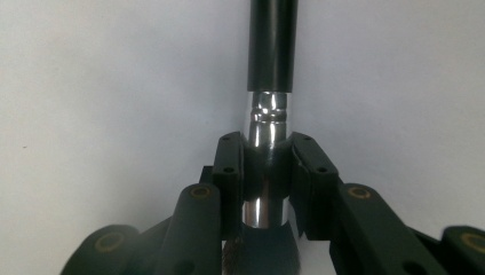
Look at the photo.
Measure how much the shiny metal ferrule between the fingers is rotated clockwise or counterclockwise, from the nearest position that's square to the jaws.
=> CCW by 2°
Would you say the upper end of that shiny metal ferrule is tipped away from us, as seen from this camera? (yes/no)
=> No
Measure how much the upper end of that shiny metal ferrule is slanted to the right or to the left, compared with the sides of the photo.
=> 0°
